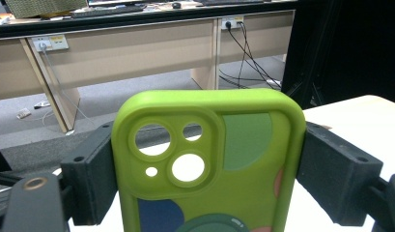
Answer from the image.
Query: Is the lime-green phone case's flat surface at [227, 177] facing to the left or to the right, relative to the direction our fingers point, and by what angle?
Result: 6° right.
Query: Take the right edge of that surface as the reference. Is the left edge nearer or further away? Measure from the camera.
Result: Nearer.
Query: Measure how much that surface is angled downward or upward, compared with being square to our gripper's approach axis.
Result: 0°.
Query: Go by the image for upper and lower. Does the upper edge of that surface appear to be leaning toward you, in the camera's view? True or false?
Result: True.
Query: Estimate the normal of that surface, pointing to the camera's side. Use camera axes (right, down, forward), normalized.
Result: [0.14, 0.29, -0.95]
